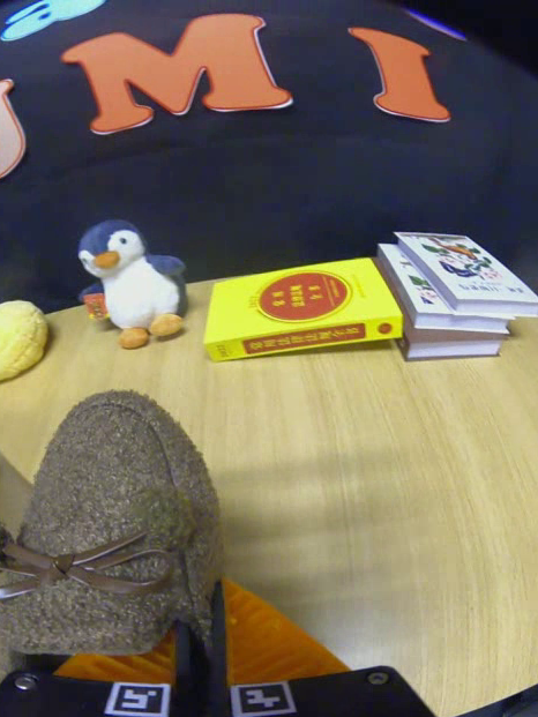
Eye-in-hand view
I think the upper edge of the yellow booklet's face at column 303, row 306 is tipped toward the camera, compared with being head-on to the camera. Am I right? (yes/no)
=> no
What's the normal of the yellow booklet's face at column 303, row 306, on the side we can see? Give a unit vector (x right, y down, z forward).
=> [-0.23, -0.71, -0.67]
